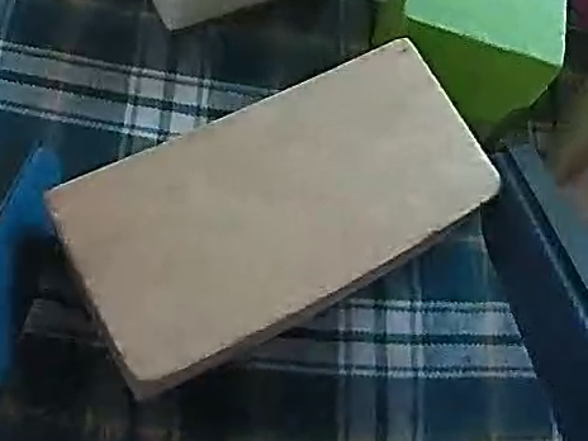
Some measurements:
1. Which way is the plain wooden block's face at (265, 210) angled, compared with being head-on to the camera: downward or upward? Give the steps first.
Normal (right, down, forward): x=0.19, y=-0.29, z=-0.94
Result: up
